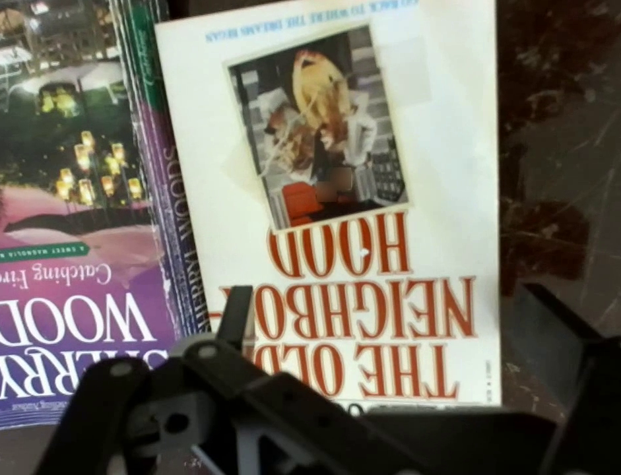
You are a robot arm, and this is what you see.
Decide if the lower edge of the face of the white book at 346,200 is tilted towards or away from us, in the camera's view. away
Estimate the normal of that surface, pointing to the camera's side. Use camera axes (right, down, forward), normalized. [-0.16, 0.30, -0.94]
